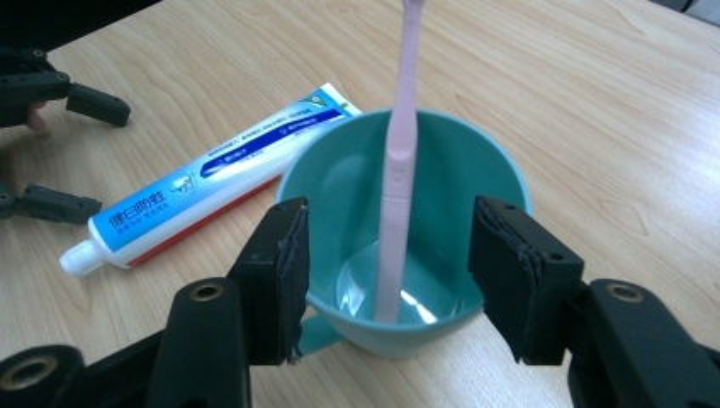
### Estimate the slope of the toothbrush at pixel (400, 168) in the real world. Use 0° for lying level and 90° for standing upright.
46°

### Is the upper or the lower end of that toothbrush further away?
lower

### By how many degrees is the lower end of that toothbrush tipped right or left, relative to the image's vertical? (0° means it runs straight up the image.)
left by 5°

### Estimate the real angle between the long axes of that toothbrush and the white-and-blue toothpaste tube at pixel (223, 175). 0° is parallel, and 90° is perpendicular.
60°

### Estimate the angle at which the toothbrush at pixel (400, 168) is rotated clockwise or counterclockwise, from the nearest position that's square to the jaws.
clockwise by 3°

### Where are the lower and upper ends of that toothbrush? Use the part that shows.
(387, 322) and (413, 0)

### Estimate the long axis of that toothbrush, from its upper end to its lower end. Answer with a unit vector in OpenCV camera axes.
[-0.05, 0.96, 0.27]

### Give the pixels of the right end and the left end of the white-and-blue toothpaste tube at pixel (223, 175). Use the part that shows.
(348, 93) and (71, 276)

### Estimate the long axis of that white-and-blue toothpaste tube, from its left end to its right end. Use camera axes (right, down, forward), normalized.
[0.72, -0.59, 0.37]

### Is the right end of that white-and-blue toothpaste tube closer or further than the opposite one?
further

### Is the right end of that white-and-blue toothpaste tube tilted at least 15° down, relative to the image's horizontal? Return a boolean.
false

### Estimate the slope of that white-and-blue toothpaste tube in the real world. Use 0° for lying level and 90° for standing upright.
4°

